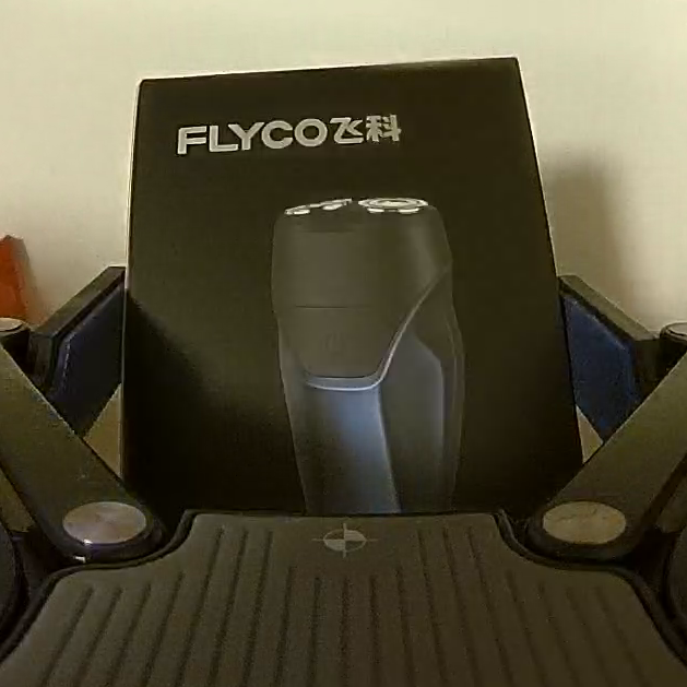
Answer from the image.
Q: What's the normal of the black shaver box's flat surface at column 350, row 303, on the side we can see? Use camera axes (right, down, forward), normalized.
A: (-0.05, -0.24, -0.97)
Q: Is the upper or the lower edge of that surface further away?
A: upper
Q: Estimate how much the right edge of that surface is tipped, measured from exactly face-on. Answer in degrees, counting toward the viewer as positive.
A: 3
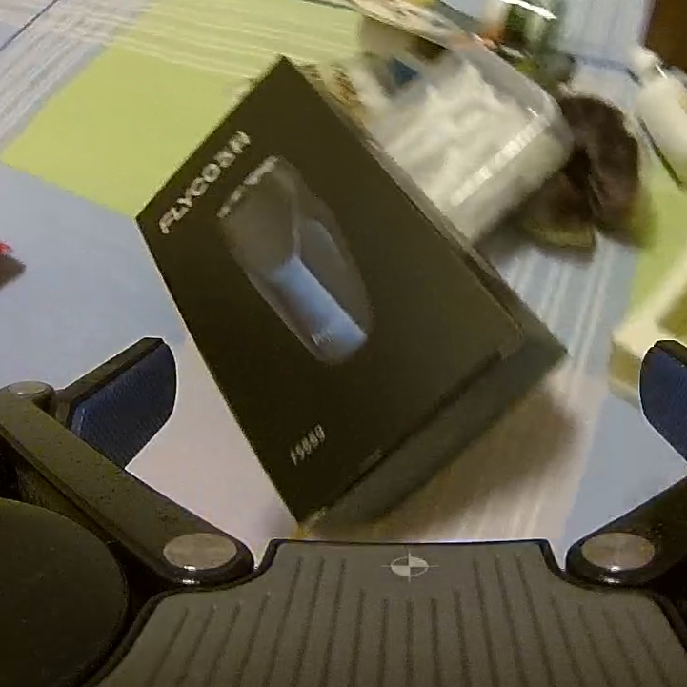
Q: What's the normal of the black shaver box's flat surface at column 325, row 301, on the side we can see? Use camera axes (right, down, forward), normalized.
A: (-0.52, -0.18, -0.83)
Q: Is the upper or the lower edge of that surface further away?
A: upper
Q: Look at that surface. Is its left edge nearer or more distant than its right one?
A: more distant
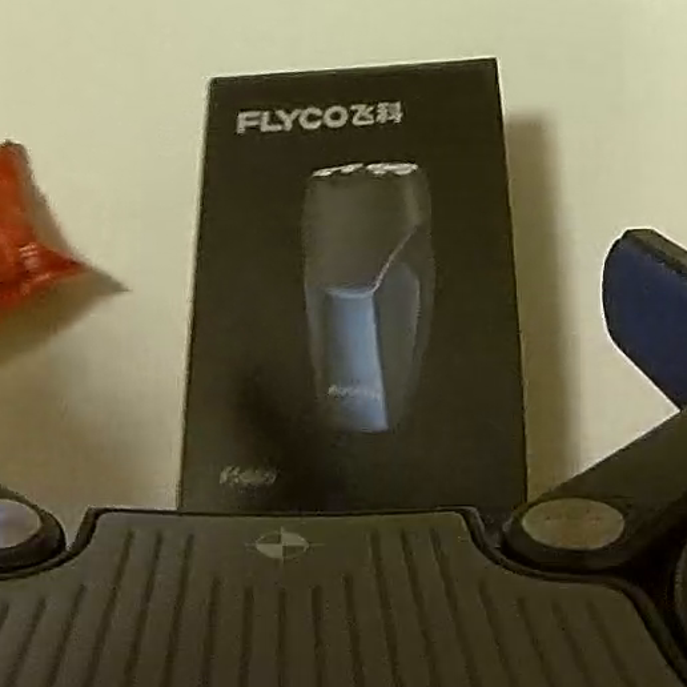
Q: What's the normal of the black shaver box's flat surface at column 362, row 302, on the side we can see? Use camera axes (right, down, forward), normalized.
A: (-0.12, -0.30, -0.95)
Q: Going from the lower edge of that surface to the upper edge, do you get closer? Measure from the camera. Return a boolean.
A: false
